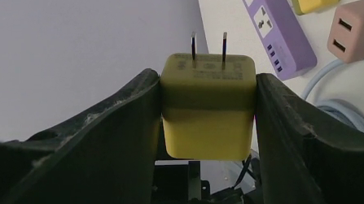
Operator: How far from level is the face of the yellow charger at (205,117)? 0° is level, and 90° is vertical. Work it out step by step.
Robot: Normal (right, down, forward): x=-0.14, y=0.64, z=-0.76
Up: x=-0.94, y=0.27, z=-0.22
Result: 62°
